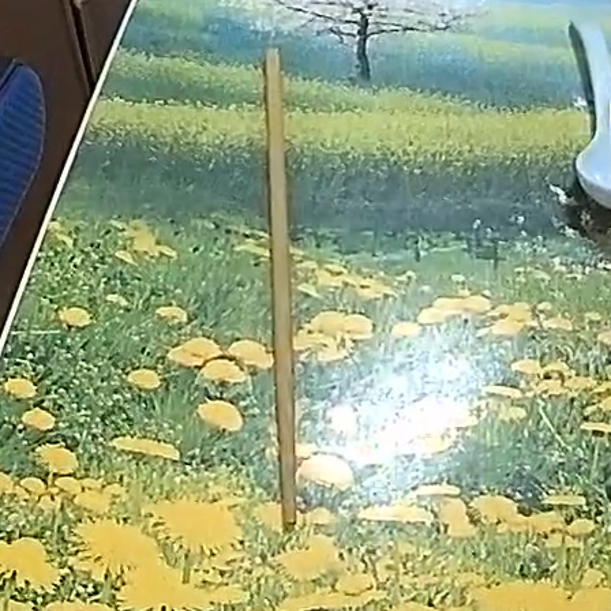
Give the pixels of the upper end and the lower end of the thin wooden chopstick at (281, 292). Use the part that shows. (273, 48) and (292, 531)
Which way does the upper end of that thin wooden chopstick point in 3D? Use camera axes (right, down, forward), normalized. [-0.05, -0.88, 0.48]
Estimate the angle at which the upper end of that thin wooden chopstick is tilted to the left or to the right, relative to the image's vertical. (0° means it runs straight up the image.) Left by 2°.
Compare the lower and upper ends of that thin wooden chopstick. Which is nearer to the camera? Lower.
